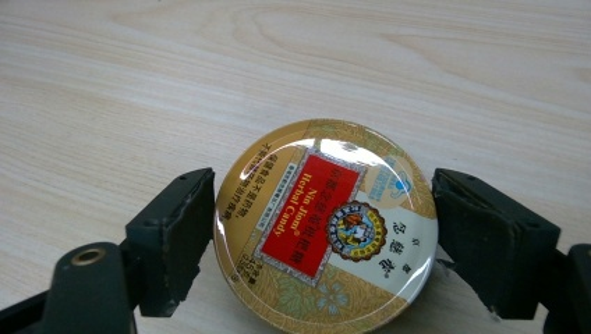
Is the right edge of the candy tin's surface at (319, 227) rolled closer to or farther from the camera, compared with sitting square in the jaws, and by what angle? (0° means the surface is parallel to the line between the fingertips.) 6° closer
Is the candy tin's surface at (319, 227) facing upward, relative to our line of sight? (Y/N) Y
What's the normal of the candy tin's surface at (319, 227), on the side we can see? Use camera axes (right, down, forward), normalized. x=-0.09, y=-0.41, z=-0.91
